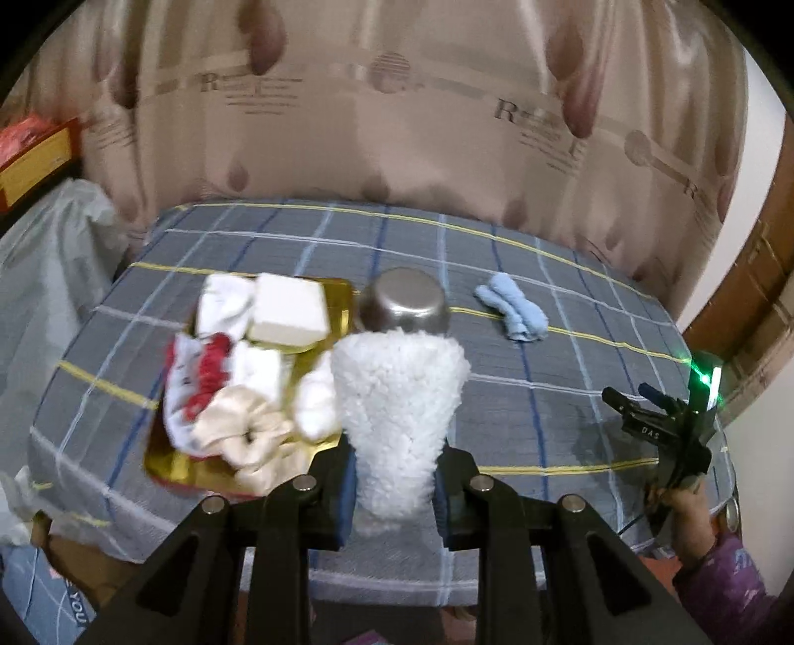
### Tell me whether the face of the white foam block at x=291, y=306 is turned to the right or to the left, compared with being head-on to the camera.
to the right

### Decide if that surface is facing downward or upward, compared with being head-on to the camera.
upward

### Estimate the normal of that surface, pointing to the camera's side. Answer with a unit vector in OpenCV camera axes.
[0.49, -0.65, -0.59]

